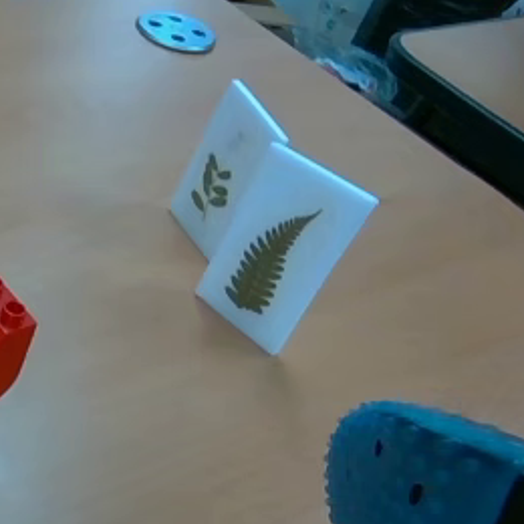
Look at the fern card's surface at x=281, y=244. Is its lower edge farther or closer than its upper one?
farther
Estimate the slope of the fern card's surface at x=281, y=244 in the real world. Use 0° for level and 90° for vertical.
85°
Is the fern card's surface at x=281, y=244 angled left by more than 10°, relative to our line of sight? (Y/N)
Y
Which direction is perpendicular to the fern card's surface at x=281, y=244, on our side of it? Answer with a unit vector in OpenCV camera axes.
(-0.46, 0.25, -0.86)
